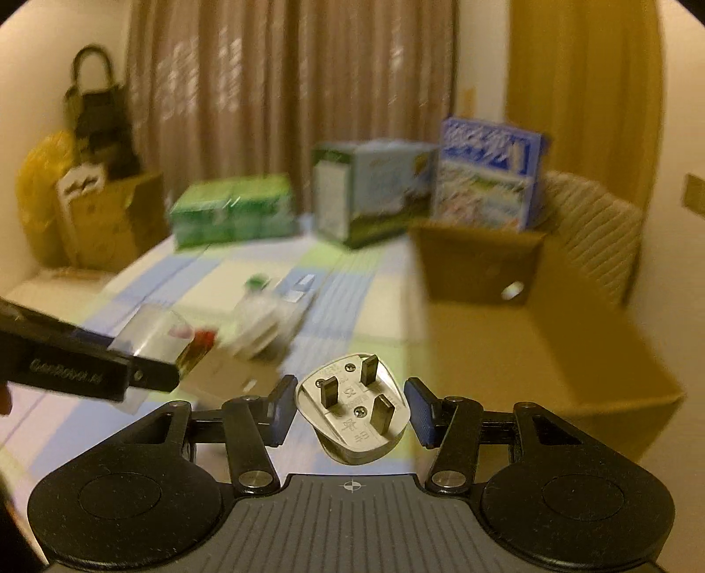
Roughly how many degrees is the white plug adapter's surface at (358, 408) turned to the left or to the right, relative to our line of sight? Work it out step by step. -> Normal (right, down, forward): (-0.02, -0.80, -0.60)
Result: 0°
